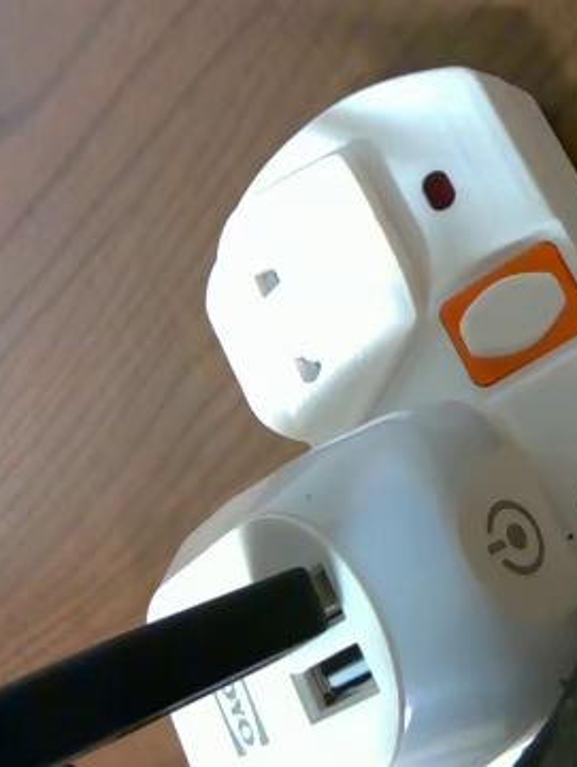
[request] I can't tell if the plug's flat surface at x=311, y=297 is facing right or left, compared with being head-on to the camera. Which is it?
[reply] Left
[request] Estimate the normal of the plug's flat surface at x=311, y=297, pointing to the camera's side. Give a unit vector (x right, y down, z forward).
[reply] x=-0.78, y=0.11, z=-0.62
